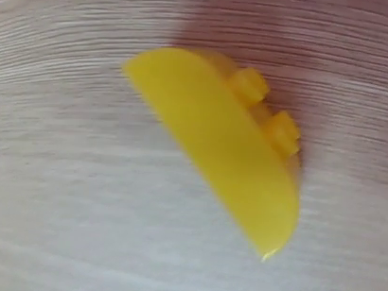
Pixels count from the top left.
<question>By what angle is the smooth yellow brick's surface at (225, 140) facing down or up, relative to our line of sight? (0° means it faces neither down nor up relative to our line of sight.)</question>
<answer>down by 13°</answer>
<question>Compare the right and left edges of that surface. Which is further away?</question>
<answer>the left edge</answer>
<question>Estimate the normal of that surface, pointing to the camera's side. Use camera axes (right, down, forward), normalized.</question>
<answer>(-0.26, 0.23, -0.94)</answer>
